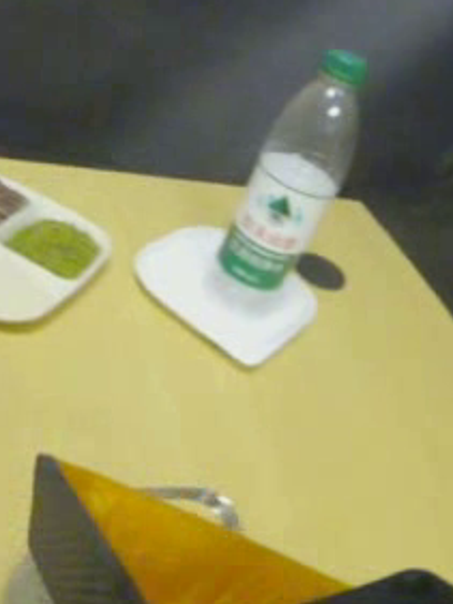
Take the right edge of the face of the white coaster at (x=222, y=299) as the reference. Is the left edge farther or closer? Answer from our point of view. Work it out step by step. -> Normal (right, down, forward): x=0.36, y=-0.68, z=-0.63
Result: Closer
